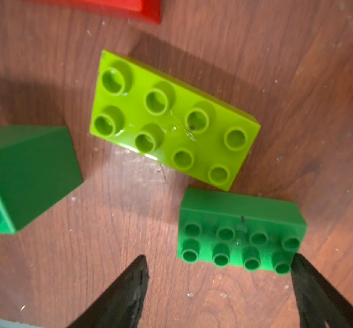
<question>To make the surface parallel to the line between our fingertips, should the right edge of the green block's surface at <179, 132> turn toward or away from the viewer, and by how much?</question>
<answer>turn it away from the viewer by 1 degree</answer>
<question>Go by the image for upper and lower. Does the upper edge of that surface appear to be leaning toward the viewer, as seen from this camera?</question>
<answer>yes</answer>
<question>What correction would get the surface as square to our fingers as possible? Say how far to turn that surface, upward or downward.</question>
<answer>turn it downward by 5 degrees</answer>
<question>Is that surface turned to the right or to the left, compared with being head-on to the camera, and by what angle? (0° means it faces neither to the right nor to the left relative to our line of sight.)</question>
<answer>to the left by 14 degrees</answer>
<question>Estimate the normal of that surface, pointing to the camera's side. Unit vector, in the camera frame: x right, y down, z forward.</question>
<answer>(-0.24, 0.39, -0.89)</answer>
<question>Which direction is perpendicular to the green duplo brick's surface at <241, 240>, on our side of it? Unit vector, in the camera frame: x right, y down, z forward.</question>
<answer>(-0.25, 0.37, -0.90)</answer>
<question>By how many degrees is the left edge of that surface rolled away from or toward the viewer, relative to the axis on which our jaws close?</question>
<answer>away from the viewer by 1 degree</answer>
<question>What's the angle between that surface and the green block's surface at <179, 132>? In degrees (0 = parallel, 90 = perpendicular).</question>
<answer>1 degree</answer>
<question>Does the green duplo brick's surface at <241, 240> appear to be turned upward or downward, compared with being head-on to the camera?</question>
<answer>downward</answer>
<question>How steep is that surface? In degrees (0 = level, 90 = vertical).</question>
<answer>2 degrees</answer>
